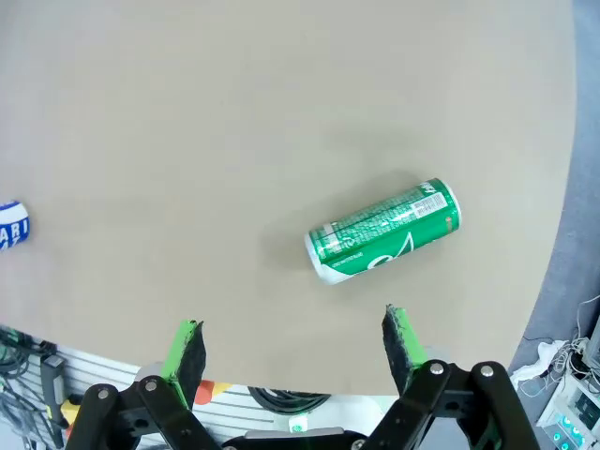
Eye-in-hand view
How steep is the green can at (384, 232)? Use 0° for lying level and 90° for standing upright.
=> 3°
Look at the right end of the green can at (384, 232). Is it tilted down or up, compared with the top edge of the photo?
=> up
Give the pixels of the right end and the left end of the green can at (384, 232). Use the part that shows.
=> (456, 198) and (313, 264)
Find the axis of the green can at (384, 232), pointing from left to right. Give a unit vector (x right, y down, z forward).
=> x=0.91, y=-0.41, z=-0.01
